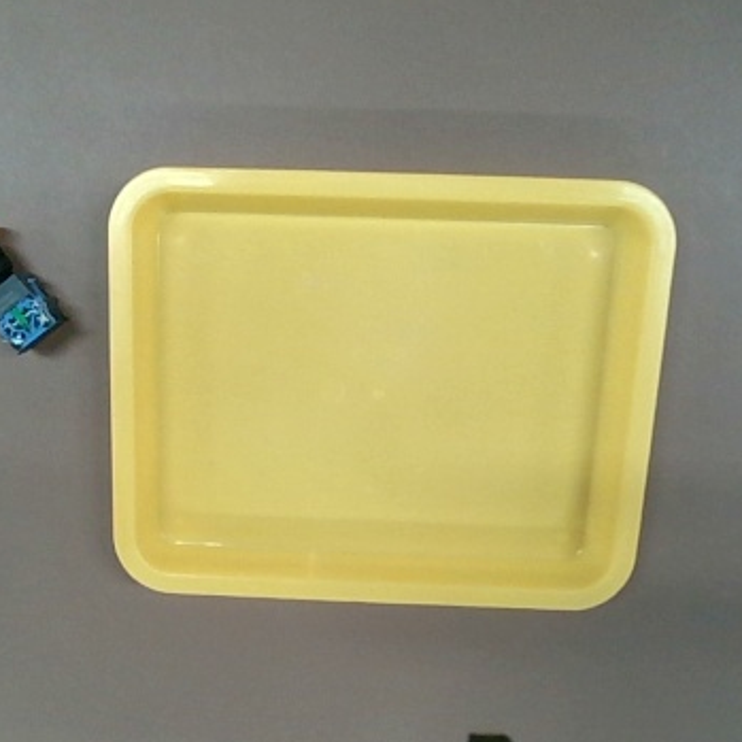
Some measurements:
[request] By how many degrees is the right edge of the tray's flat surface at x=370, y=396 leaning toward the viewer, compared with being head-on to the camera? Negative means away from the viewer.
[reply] -3
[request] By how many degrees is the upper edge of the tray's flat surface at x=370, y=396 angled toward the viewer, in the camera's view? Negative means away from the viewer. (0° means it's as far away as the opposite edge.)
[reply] 9
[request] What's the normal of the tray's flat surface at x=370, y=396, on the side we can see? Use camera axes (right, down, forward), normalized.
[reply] [0.05, 0.12, -0.99]
